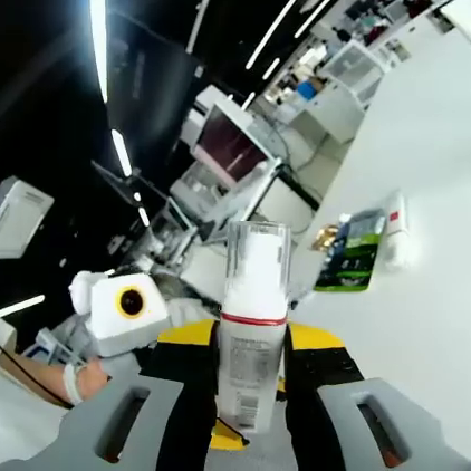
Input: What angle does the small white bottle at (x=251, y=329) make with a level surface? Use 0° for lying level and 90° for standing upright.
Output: 33 degrees
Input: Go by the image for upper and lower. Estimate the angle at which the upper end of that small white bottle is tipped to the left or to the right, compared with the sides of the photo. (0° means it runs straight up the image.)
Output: 5 degrees to the right
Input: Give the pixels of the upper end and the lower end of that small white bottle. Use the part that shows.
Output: (x=260, y=222) and (x=242, y=433)
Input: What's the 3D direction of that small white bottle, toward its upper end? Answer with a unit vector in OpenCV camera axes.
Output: x=0.08, y=-1.00, z=-0.03
